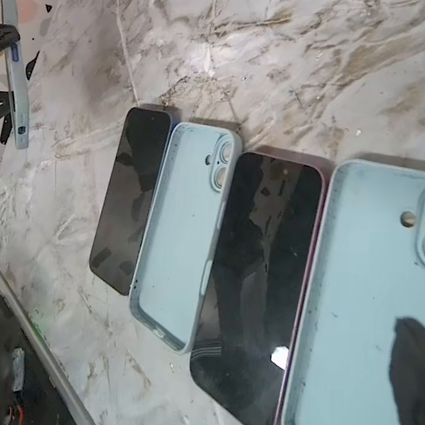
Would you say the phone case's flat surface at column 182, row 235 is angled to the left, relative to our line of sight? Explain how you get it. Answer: Normal (right, down, forward): (-0.66, -0.12, -0.74)
Result: Yes
